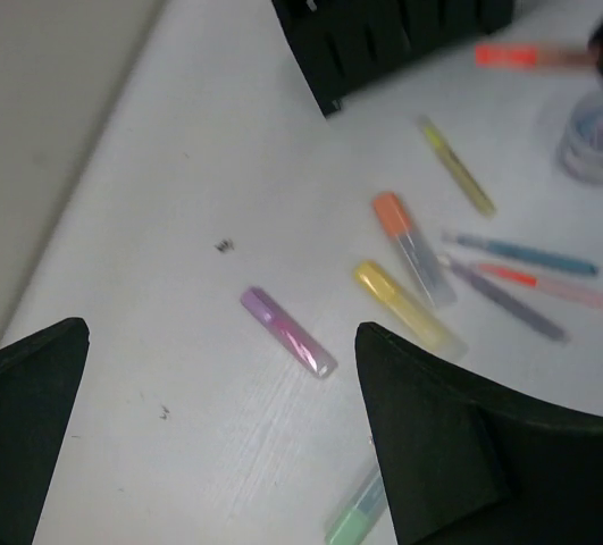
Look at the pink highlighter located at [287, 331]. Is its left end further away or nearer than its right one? further away
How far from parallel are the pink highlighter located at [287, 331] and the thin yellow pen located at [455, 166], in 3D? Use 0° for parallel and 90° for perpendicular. 21°
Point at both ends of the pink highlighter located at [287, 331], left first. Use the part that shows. [245, 291] and [330, 373]
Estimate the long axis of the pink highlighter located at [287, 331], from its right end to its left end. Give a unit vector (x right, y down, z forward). [-0.71, -0.64, 0.29]
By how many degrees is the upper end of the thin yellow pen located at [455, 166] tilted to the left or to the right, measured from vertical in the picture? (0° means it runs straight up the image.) 36° left
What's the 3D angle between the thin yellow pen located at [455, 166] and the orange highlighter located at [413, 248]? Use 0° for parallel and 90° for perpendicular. 7°
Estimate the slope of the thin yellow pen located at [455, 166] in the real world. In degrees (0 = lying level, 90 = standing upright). 2°
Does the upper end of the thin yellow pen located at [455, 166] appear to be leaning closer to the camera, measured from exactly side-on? nope
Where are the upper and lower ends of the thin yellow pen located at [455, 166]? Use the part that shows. [420, 117] and [491, 216]
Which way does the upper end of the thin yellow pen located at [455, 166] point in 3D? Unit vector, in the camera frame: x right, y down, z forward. [-0.41, -0.85, 0.33]
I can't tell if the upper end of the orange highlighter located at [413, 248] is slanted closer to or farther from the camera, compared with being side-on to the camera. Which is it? farther
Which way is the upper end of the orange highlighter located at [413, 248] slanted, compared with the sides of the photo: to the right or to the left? left
